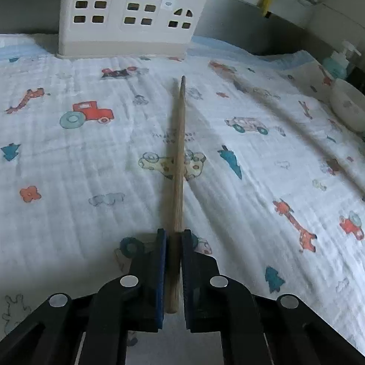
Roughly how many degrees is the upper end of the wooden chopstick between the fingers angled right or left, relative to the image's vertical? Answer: 3 degrees right.
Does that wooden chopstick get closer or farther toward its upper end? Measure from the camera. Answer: Farther.
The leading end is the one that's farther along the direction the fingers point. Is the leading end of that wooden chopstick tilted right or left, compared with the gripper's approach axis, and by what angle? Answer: 4 degrees right.
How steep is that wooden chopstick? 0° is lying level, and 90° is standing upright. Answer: 0 degrees.
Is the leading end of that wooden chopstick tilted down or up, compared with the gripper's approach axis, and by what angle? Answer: 36 degrees up.
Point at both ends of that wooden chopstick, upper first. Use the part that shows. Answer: (183, 75) and (171, 313)
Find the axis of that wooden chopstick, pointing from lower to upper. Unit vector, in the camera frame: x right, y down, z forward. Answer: [0.03, -0.79, 0.62]
